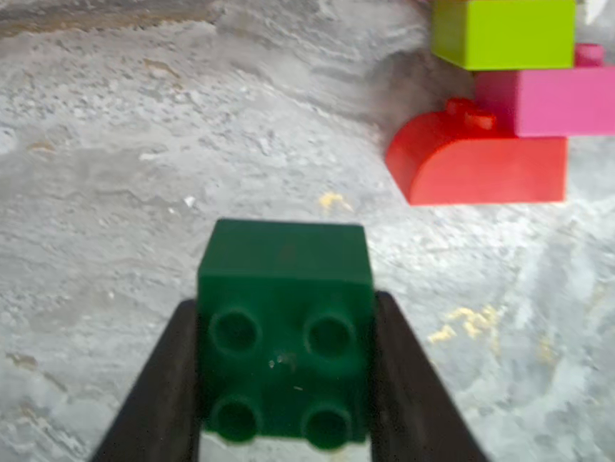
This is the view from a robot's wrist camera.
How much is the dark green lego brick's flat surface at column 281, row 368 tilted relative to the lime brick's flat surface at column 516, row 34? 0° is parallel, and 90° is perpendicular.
6 deg.
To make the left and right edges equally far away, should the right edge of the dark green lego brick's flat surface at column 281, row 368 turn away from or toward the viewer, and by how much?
Turn it away from the viewer by 4 deg.
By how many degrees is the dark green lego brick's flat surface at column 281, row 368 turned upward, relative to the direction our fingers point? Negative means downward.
25
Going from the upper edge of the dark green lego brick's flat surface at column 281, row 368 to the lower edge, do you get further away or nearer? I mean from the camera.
Further away.
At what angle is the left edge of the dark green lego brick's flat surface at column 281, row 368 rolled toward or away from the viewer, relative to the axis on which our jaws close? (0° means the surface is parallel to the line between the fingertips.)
Away from the viewer by 3 deg.
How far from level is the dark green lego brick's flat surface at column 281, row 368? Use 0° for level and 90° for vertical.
7 deg.
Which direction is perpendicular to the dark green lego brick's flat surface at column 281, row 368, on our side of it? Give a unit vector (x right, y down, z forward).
x=0.00, y=0.37, z=-0.93
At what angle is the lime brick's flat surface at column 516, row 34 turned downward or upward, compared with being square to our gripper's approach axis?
Upward by 20 deg.
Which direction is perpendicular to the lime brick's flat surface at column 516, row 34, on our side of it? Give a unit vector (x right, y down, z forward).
x=0.06, y=0.46, z=-0.89
